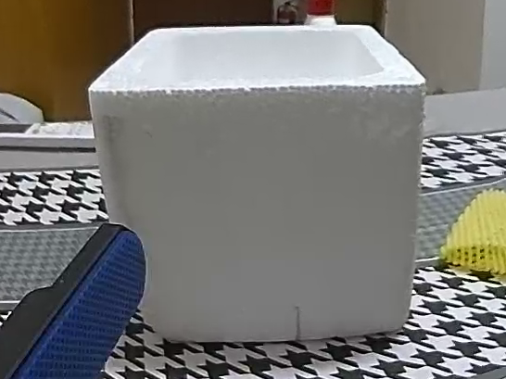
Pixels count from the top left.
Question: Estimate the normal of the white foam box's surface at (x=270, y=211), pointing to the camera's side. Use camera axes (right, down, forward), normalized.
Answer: x=-0.02, y=0.43, z=-0.90

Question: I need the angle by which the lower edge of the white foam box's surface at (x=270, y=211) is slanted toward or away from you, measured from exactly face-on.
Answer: away by 28°

